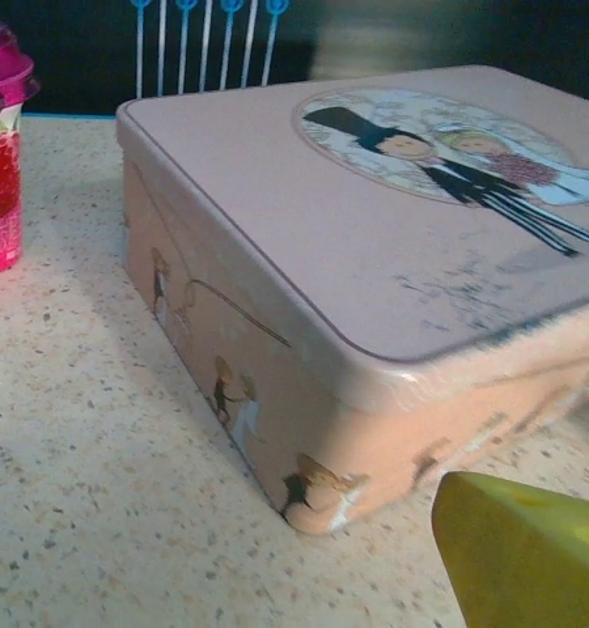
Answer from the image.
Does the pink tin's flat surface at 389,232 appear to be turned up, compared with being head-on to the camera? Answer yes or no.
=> Yes.
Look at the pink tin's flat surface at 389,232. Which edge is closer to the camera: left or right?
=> Left.
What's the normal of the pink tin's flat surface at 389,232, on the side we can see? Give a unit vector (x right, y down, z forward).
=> x=0.21, y=-0.74, z=-0.64
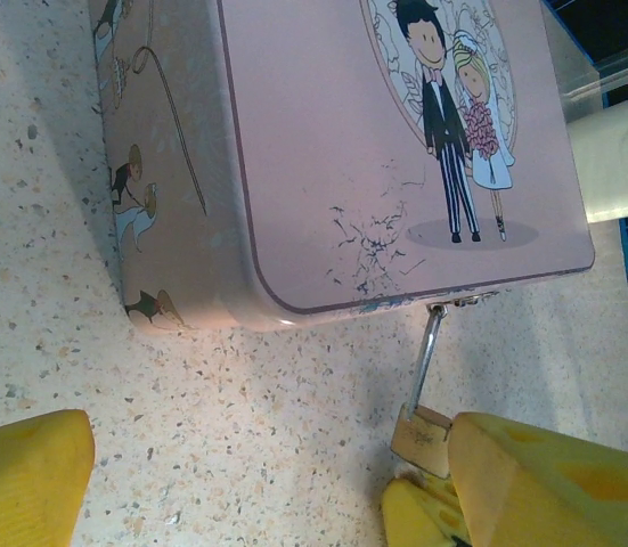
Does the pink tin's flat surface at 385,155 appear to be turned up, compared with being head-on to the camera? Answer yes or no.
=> Yes.
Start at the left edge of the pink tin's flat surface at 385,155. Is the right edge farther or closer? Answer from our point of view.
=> Farther.
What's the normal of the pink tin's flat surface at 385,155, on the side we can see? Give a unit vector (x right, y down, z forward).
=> x=0.68, y=-0.15, z=-0.72
